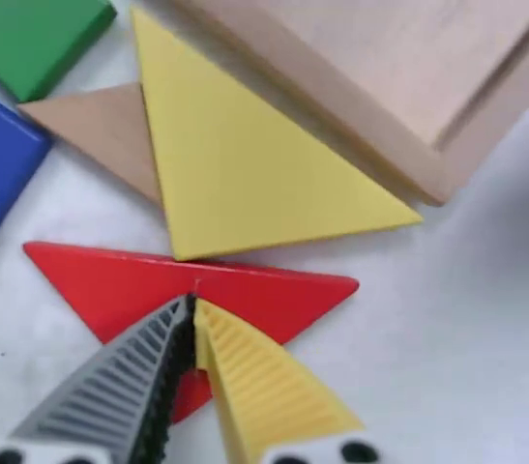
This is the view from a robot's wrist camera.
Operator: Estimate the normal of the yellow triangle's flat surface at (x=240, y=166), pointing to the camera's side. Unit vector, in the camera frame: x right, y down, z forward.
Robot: (0.04, 0.06, -1.00)
